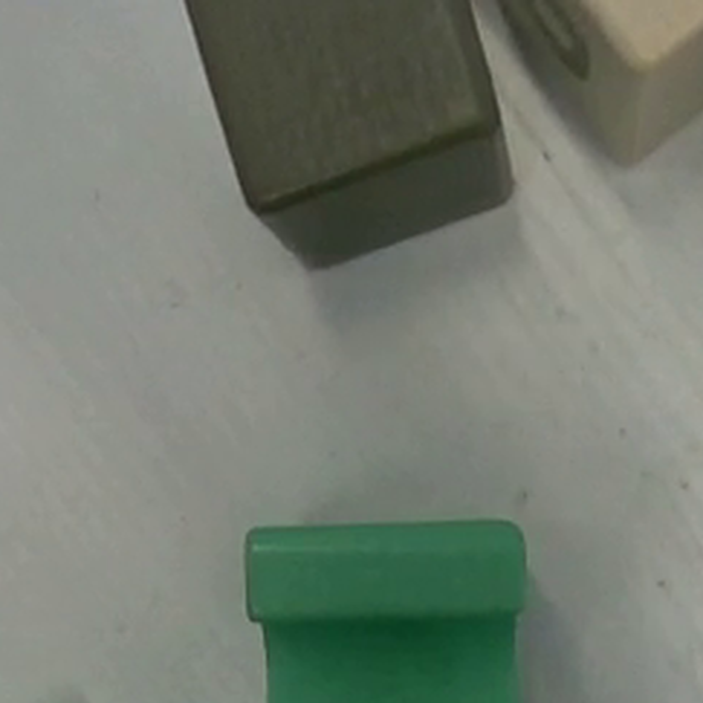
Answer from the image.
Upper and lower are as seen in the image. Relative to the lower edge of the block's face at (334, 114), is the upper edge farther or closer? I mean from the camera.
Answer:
Farther
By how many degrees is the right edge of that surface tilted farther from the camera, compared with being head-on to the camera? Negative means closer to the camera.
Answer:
-13
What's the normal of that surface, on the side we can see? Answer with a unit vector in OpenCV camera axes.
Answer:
[-0.20, -0.14, -0.97]
